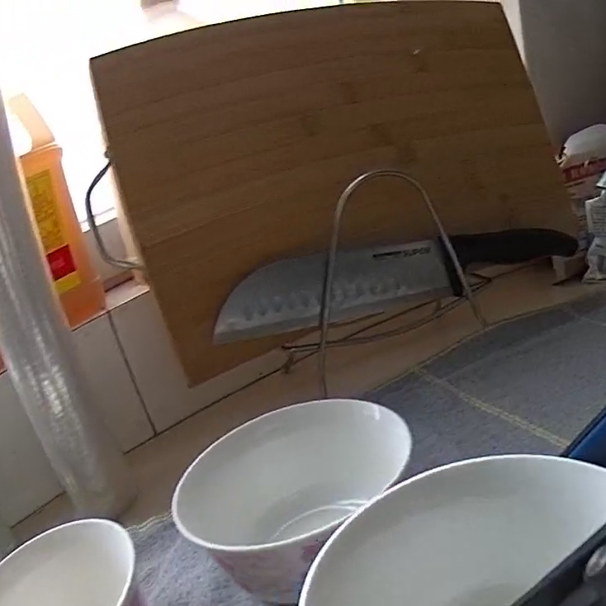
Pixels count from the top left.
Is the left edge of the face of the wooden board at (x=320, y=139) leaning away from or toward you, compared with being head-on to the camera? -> toward me
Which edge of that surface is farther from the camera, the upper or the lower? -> the upper edge
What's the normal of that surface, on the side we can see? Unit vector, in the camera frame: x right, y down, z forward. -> [0.32, -0.16, -0.93]
